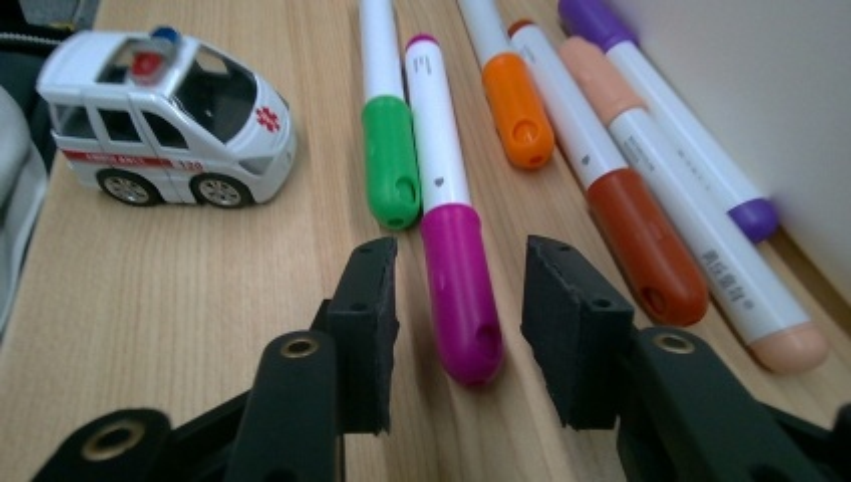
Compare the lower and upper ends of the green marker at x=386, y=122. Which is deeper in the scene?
the upper end
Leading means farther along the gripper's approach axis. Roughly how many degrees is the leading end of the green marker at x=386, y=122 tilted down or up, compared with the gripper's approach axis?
up by 40°
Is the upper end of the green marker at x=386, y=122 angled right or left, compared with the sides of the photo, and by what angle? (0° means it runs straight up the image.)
left by 4°
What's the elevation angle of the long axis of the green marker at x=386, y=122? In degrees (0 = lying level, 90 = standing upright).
1°
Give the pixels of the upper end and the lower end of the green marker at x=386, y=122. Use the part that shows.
x=376, y=0 and x=394, y=230
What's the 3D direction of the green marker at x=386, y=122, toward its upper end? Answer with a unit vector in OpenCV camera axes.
[-0.10, -0.84, 0.53]
